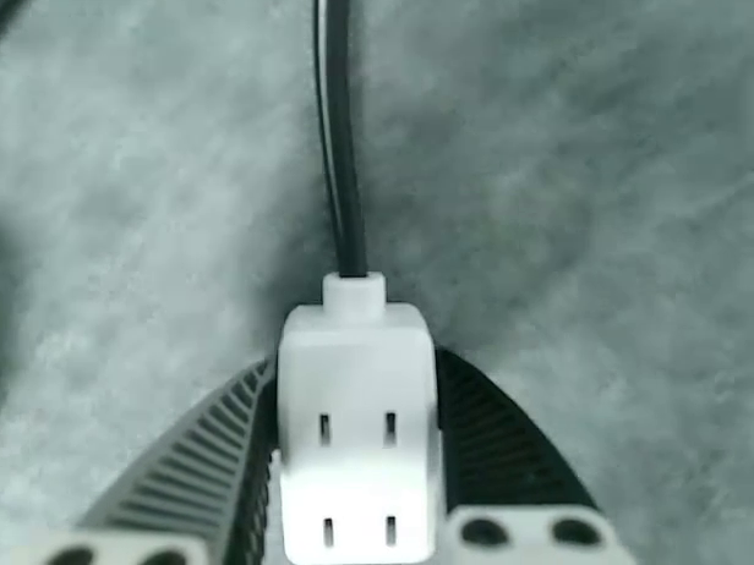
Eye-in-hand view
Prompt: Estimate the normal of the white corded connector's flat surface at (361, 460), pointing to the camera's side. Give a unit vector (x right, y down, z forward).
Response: [-0.03, 0.19, -0.98]

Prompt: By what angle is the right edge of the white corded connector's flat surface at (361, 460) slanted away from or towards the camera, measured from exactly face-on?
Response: Towards by 4 degrees

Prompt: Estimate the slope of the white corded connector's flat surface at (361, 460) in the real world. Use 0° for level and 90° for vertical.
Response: 18 degrees

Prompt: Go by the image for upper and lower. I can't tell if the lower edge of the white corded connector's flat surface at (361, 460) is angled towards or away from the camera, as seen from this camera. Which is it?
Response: Away

